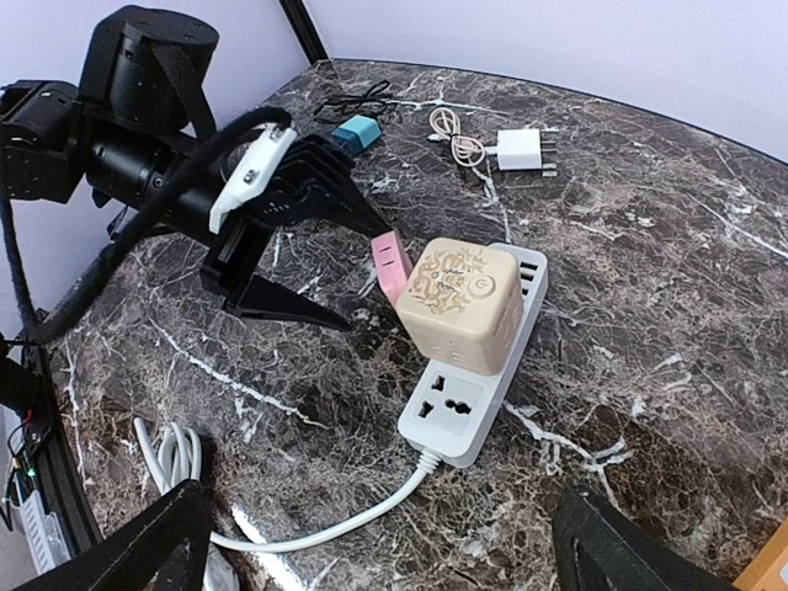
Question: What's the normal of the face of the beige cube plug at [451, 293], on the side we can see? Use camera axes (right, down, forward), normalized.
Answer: [-0.32, -0.52, -0.79]

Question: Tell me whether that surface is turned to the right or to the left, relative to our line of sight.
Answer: left

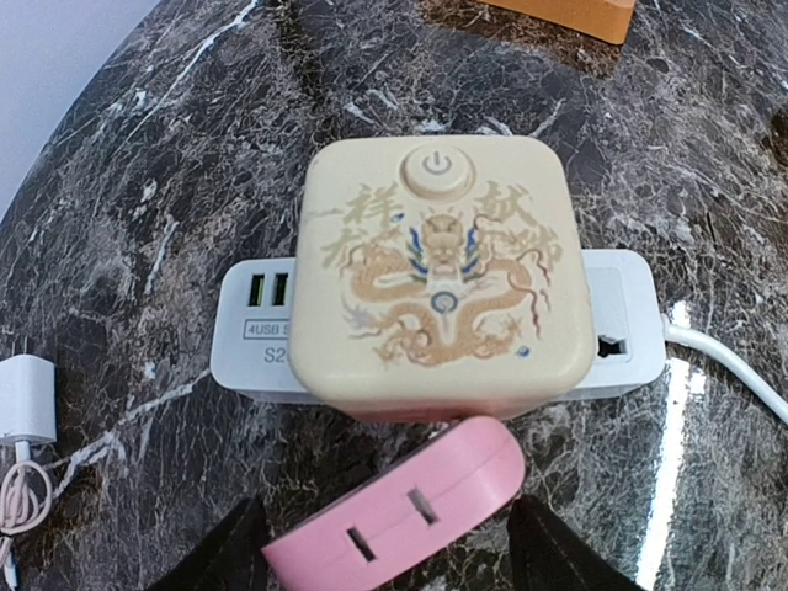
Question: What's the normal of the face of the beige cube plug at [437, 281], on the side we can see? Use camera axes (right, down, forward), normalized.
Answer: [-0.09, -0.35, -0.93]

